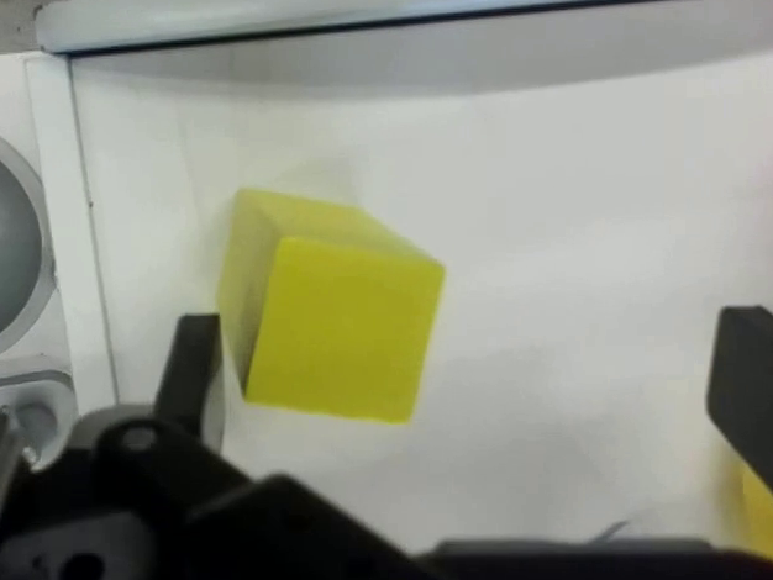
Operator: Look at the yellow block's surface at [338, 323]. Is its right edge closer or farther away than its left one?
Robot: farther away
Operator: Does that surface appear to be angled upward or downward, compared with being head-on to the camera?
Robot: down
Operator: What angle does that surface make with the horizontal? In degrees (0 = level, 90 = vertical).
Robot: 4°
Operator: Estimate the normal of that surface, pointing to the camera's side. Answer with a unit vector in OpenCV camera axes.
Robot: [0.27, 0.30, -0.92]
